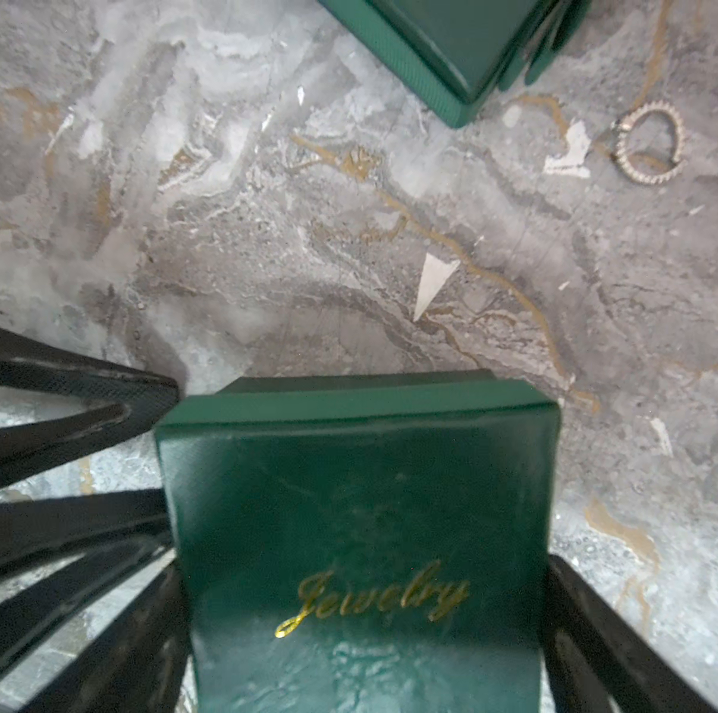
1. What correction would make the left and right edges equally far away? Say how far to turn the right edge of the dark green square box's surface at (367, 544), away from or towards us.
turn it towards us by 2 degrees
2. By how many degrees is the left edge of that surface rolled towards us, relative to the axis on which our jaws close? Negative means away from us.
3
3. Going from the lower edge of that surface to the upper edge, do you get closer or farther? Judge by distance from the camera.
closer
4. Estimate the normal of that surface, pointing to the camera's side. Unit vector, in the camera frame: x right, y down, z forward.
(0.01, 0.22, -0.98)
